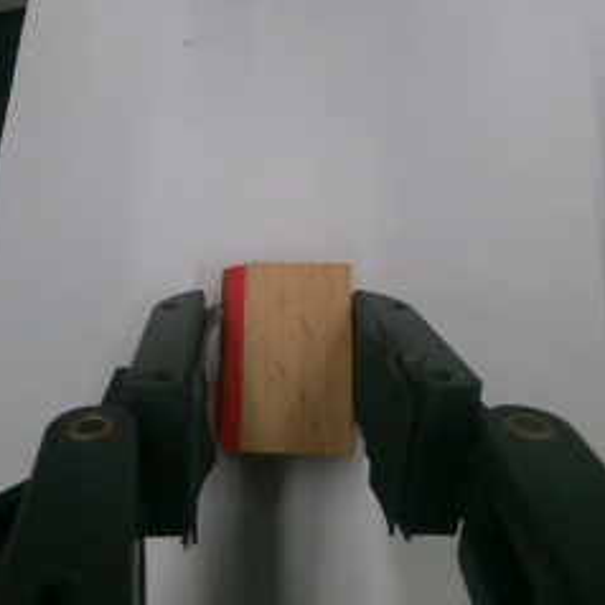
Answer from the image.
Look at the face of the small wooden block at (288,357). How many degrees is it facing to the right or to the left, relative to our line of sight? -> 5 degrees to the right
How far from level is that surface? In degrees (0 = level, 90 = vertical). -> 3 degrees
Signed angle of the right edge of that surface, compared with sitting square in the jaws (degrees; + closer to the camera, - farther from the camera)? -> 2
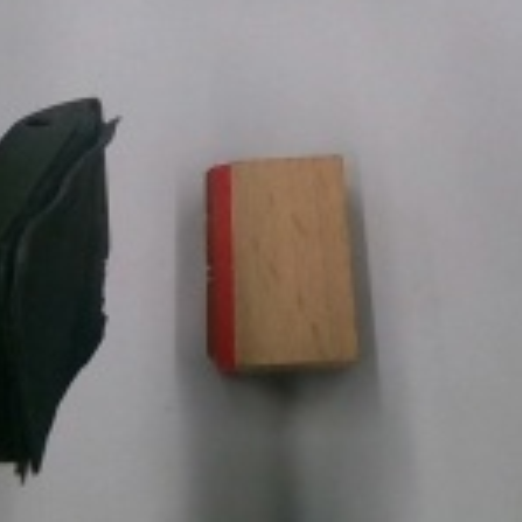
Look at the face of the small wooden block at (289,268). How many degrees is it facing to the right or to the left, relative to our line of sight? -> 1 degree to the left
